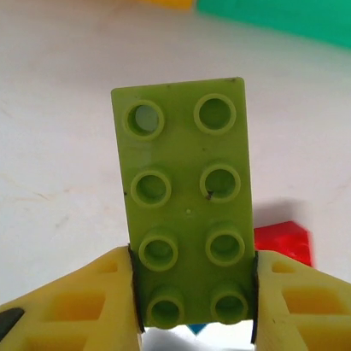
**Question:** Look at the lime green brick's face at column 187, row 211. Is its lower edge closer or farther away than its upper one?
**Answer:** farther away

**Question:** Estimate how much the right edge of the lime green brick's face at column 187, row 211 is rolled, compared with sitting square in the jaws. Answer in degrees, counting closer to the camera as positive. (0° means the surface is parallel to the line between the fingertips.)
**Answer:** 0

